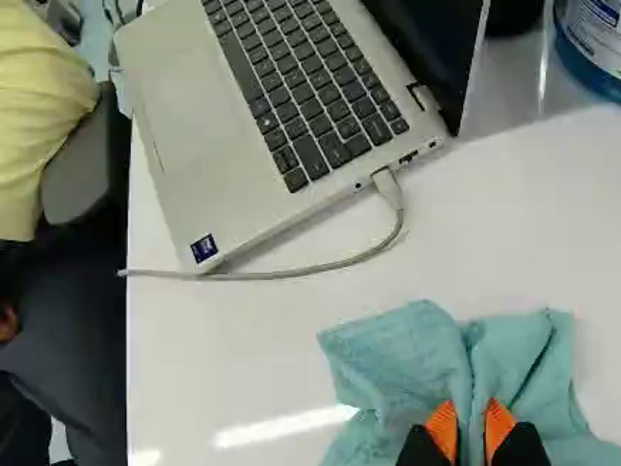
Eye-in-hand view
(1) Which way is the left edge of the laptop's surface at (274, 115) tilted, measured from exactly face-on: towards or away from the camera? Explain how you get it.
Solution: Normal (right, down, forward): [-0.46, -0.49, -0.73]
Result: away from the camera
